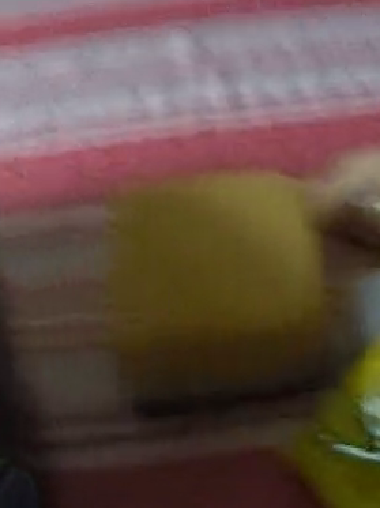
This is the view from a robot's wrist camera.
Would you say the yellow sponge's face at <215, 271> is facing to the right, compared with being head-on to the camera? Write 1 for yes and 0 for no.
0
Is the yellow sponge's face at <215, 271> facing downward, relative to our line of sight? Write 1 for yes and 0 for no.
0
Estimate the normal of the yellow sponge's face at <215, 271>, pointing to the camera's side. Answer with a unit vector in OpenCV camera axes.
[-0.14, -0.77, -0.62]
